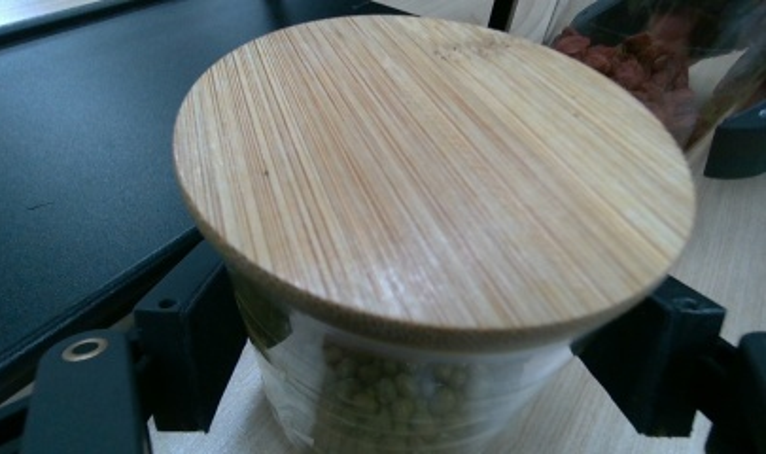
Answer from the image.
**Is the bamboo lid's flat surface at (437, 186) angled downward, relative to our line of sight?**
no

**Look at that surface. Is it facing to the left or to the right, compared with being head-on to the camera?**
to the right

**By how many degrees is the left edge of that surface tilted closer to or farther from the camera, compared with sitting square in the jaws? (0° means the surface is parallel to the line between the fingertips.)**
2° closer to the camera

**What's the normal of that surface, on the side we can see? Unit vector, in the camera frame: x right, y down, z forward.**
x=0.07, y=-0.67, z=-0.74

